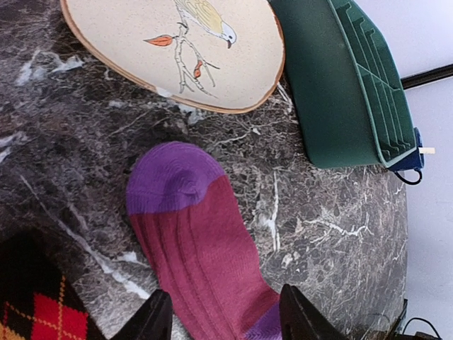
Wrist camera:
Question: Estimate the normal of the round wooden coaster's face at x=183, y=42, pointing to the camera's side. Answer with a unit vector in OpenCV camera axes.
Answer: x=0.60, y=-0.16, z=-0.78

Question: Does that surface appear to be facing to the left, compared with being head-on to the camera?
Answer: nope

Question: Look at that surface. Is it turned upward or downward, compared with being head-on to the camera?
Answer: up

